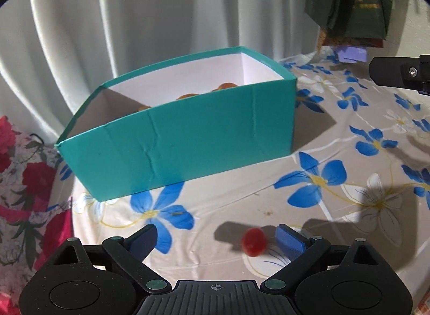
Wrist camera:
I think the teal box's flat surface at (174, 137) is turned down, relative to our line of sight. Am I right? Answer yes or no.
Yes

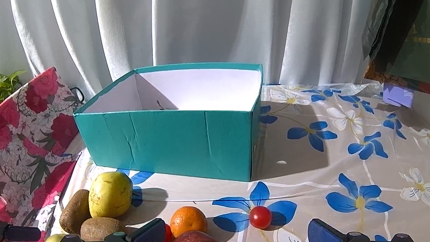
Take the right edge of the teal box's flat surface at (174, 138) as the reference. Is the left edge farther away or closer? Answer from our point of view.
Farther away

